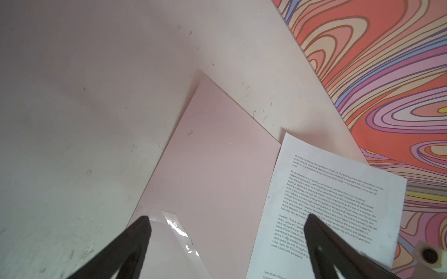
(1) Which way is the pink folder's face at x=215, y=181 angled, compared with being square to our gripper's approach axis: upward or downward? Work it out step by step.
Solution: Normal (right, down, forward): [0.57, -0.04, -0.82]
Fingers: [0.00, -0.46, 0.89]
Result: Upward.
